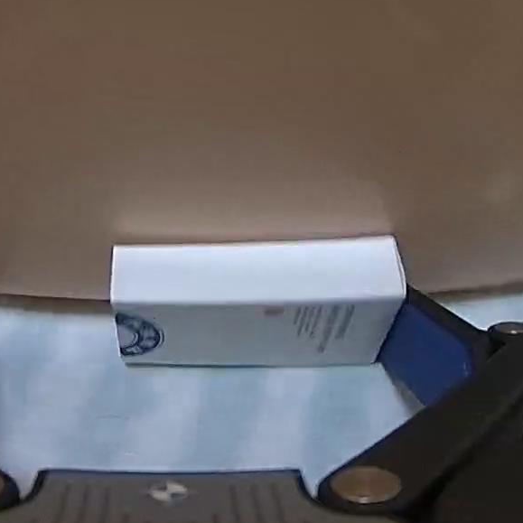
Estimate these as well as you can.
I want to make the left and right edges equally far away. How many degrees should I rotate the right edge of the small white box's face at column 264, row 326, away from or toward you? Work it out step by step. Normal (right, down, forward): (0.06, 0.82, -0.57)
Result: Turn it toward me by 6°.
